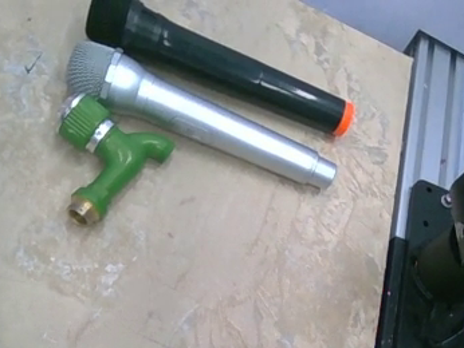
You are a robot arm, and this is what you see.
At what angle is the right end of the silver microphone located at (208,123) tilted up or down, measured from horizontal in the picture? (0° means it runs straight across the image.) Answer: Down by 24°
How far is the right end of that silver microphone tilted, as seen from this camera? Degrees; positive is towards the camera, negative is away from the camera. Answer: -8
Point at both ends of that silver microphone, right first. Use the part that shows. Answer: (333,179) and (69,61)
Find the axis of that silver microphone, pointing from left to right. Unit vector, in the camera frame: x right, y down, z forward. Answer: [0.91, 0.37, 0.20]
